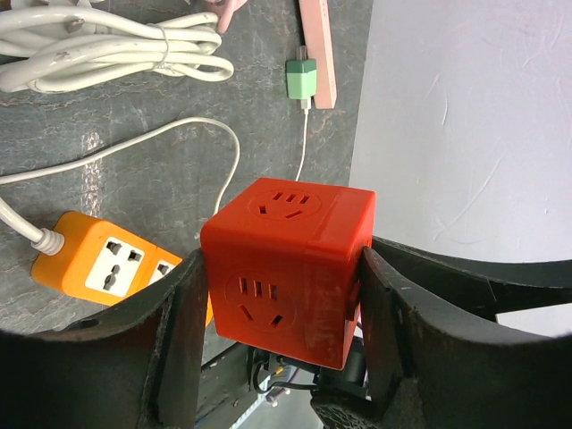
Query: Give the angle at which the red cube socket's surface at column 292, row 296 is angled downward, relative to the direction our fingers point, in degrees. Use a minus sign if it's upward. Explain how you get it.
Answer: Normal (right, down, forward): x=-0.31, y=0.43, z=-0.85
Fingers: x=0.01, y=-0.77, z=0.64
Result: -23
